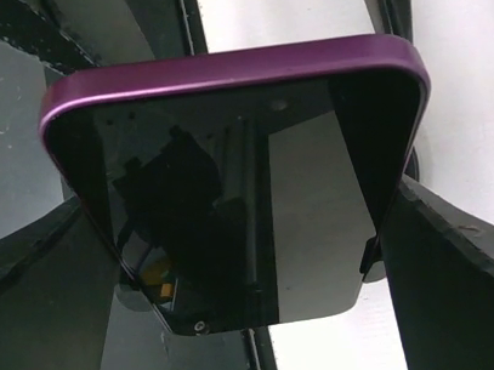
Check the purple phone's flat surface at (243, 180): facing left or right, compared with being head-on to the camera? right
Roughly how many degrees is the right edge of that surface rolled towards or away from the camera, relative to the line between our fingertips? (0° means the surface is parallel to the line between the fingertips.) 6 degrees away
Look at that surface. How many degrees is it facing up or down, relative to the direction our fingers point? 0 degrees
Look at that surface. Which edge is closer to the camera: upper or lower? upper
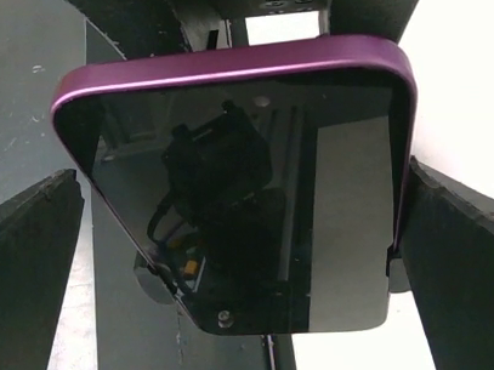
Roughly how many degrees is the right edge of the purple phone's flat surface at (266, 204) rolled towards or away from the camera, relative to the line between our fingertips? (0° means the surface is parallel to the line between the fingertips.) 1 degree towards
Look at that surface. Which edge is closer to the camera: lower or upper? upper
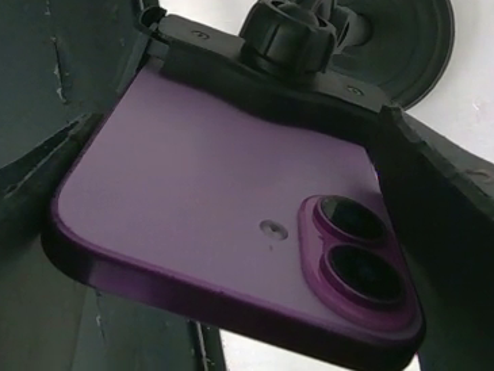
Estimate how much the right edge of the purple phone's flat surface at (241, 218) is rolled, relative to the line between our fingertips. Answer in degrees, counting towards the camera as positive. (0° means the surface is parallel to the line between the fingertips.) -17
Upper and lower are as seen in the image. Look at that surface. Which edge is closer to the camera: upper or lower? lower
